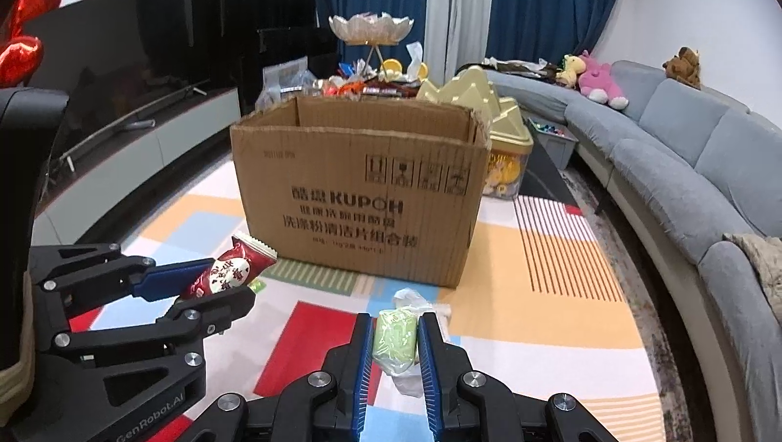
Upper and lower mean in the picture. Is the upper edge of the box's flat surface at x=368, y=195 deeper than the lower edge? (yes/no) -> No.
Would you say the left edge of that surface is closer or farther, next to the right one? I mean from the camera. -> Farther.
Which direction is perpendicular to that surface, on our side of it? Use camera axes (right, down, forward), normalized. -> (-0.20, 0.55, -0.81)
